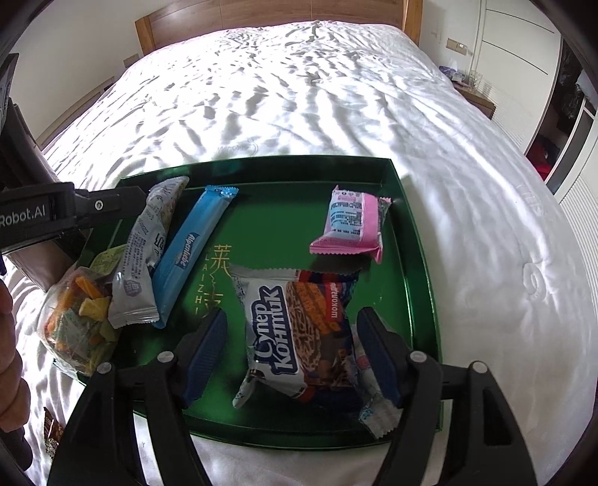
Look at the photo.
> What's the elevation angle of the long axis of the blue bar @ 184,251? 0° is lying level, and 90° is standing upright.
1°.
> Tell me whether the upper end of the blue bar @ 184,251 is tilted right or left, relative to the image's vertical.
Right.
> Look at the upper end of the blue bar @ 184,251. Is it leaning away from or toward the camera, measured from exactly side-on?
Away.
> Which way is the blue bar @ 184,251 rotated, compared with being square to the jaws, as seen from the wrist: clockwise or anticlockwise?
Clockwise.
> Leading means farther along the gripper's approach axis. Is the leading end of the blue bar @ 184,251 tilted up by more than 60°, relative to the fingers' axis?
No.
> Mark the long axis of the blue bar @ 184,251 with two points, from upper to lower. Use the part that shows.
222,179 and 153,326
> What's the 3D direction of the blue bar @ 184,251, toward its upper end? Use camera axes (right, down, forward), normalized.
x=0.22, y=-0.83, z=0.52
